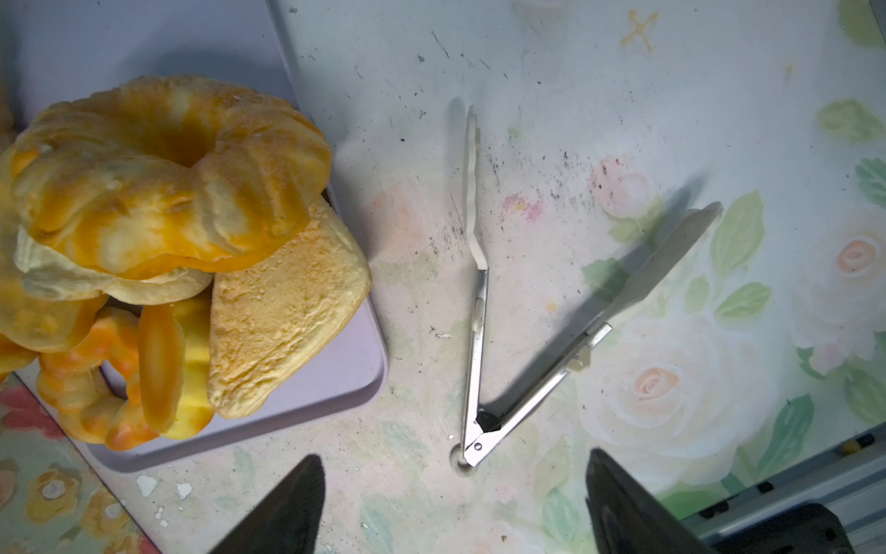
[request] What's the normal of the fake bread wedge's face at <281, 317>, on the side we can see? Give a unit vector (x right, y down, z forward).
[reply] [0.00, -0.19, -0.98]
